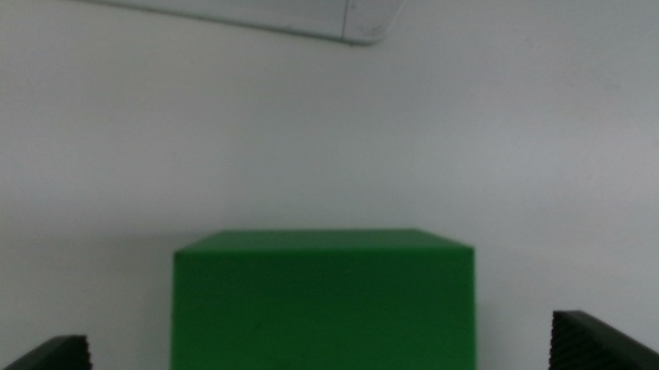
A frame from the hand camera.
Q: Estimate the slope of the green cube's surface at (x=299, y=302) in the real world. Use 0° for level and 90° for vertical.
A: 3 deg.
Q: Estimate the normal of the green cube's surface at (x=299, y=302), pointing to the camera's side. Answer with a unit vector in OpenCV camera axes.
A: [0.04, 0.03, -1.00]
